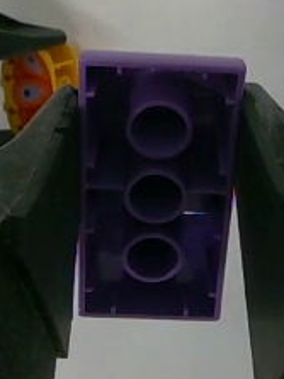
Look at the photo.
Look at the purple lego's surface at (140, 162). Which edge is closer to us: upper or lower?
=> The upper edge
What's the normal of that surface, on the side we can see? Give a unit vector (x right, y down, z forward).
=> [-0.02, 0.56, -0.83]
